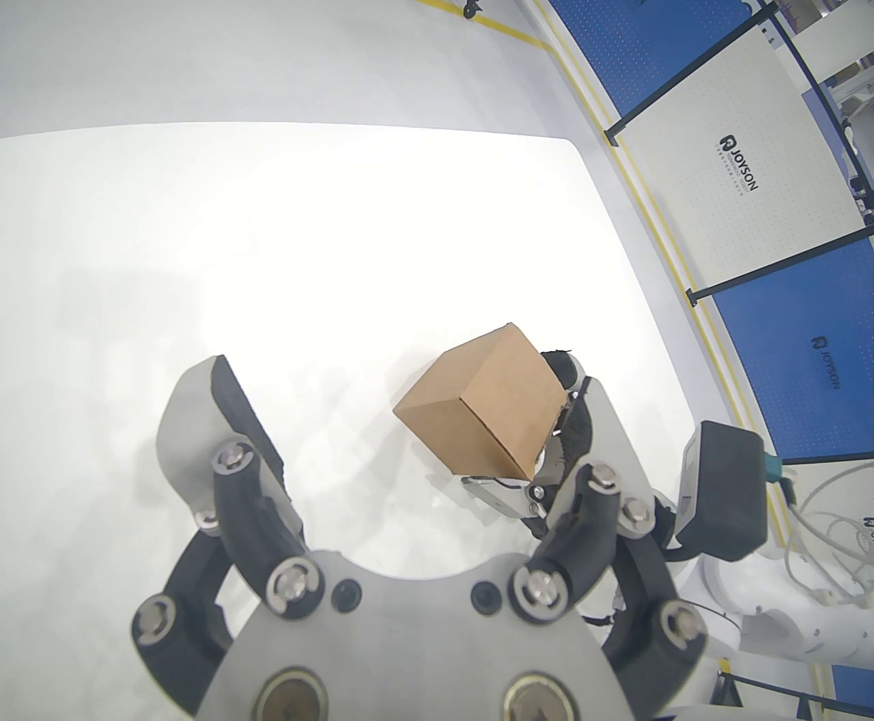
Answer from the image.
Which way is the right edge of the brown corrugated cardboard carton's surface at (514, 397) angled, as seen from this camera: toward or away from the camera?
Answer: Away
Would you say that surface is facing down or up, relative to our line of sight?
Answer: Up
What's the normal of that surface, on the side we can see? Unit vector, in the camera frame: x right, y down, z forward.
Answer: (0.54, -0.26, -0.80)
